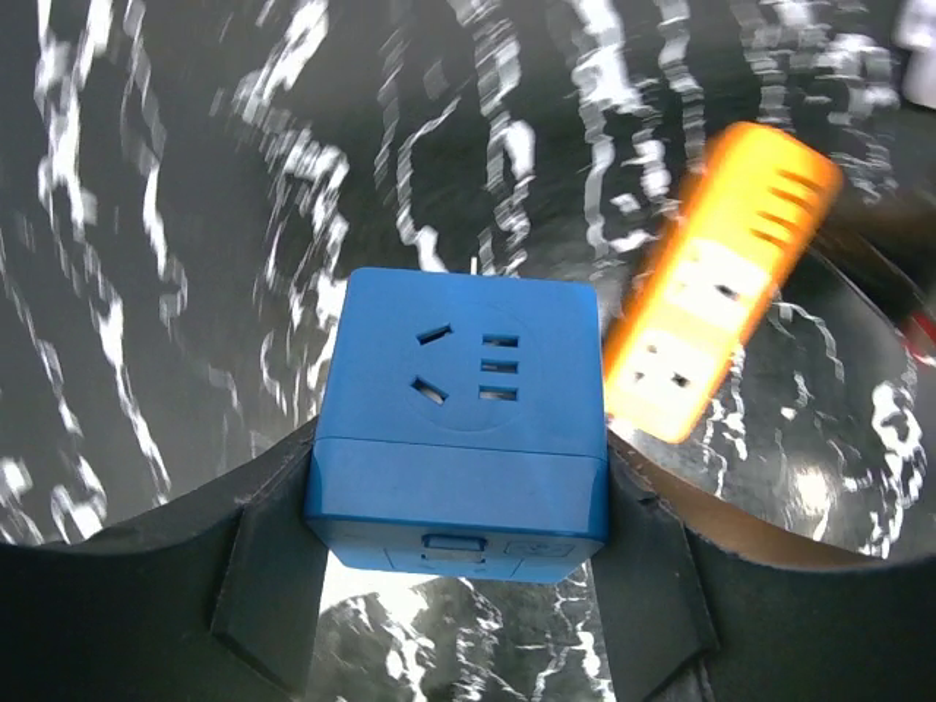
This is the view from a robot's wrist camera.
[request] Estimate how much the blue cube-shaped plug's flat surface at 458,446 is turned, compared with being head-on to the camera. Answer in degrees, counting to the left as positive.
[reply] -1
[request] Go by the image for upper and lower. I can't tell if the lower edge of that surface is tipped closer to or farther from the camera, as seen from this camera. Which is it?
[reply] closer to the camera
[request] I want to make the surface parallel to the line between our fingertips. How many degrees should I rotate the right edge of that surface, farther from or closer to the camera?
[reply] turn it closer to the camera by 1 degree
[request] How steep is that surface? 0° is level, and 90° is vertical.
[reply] 34 degrees
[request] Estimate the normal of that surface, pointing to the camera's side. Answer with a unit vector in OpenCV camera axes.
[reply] [0.03, -0.46, -0.89]
